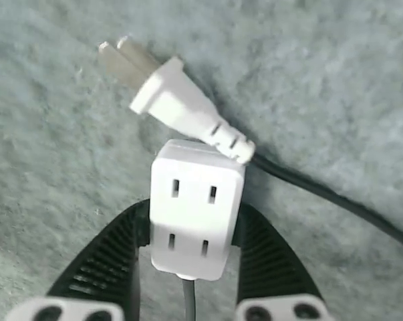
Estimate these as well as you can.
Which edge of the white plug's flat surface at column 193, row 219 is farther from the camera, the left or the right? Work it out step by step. Normal (right, down, forward): [-0.21, 0.42, -0.88]
Result: The left edge
